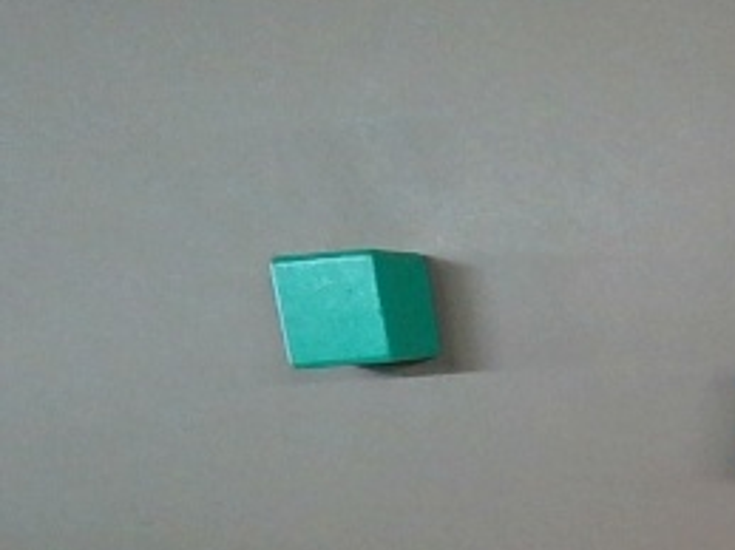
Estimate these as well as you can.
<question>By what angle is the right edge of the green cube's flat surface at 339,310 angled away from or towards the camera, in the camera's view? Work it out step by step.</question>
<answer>Normal (right, down, forward): (-0.47, 0.06, -0.88)
Result: 29° towards</answer>
